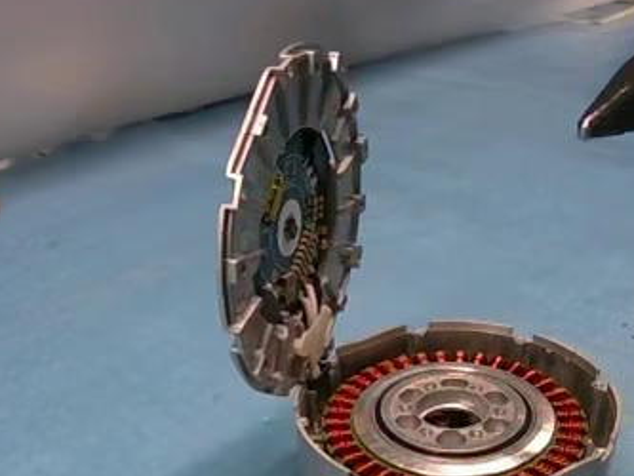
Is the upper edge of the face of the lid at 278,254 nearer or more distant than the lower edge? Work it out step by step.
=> Normal (right, down, forward): (0.90, 0.14, -0.41)
Result: Nearer
